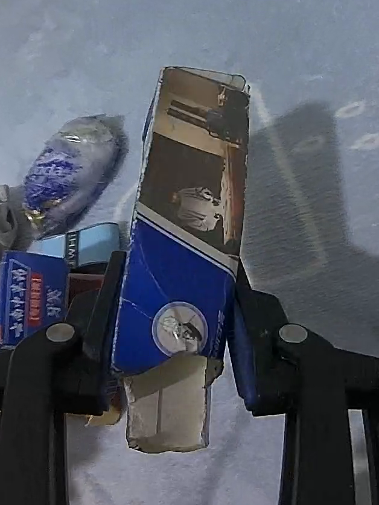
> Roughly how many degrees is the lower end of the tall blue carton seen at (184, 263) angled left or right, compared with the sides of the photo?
Left by 7°.
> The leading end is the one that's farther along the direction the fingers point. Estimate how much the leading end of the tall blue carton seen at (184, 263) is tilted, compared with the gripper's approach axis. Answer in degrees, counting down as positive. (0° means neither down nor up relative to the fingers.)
-50
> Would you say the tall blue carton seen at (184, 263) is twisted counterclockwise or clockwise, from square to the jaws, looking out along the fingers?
Clockwise.
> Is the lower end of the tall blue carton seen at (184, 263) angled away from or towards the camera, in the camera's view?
Towards the camera.
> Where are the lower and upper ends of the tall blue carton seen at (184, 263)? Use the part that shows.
(158, 452) and (205, 70)
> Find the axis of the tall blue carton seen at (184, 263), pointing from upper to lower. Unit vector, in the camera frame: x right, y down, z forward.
x=-0.11, y=0.97, z=-0.20
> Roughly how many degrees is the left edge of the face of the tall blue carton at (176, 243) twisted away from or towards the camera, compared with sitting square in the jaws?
Towards the camera by 5°.
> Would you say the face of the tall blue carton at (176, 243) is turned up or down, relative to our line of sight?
Up.
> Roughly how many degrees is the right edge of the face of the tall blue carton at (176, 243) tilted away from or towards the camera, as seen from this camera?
Away from the camera by 6°.
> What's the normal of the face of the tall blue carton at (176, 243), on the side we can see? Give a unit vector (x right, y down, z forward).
x=0.14, y=-0.19, z=-0.97
